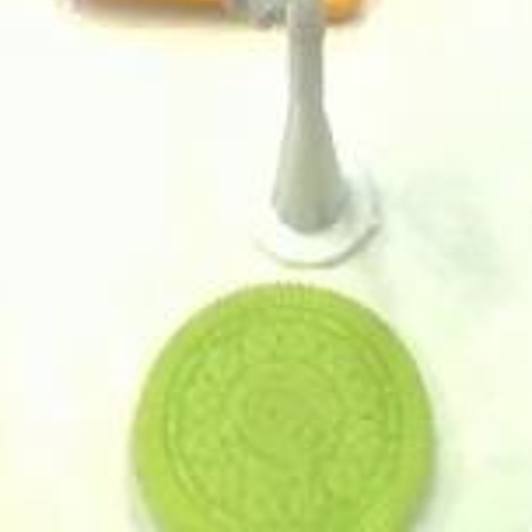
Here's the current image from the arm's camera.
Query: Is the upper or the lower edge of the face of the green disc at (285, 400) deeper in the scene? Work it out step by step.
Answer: Normal (right, down, forward): [-0.03, -0.38, -0.92]
Result: upper
